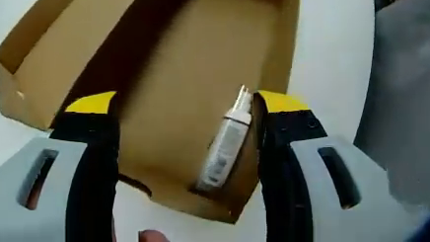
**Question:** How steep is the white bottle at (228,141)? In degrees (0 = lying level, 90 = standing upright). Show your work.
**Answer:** Ends: lower (204,191); upper (248,87)
Axis, upper to lower (right, down, forward): [-0.35, 0.91, -0.22]
Up: [0.16, -0.12, -0.98]
Result: 3 deg.

